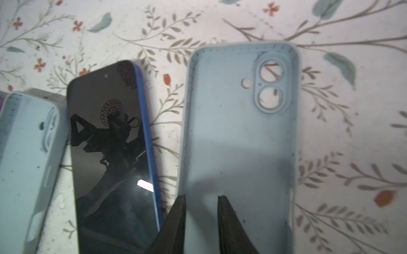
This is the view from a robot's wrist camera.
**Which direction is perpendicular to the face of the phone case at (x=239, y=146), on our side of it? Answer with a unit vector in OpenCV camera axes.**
(-0.17, -0.07, -0.98)

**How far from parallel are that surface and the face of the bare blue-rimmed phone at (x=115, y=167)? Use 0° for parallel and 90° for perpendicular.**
2 degrees

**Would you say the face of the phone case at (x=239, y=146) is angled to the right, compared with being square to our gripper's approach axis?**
no

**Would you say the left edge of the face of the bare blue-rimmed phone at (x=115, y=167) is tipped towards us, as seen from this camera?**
no

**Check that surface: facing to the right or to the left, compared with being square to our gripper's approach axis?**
left

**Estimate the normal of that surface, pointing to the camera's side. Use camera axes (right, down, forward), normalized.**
(-0.18, -0.04, -0.98)

